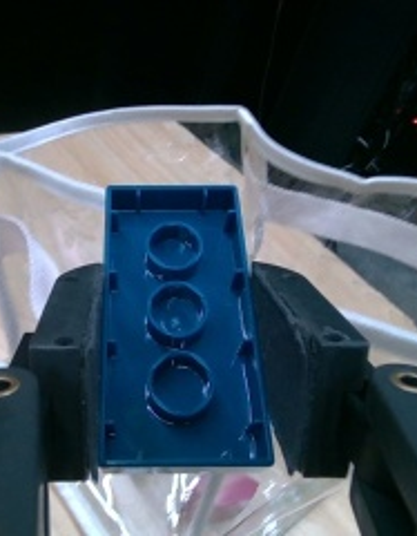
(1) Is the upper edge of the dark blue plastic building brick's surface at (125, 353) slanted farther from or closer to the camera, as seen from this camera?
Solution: Farther.
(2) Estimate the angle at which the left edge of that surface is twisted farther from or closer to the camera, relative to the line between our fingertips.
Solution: Closer by 1°.
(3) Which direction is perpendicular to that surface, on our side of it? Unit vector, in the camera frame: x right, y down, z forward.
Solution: (0.15, -0.48, -0.86)
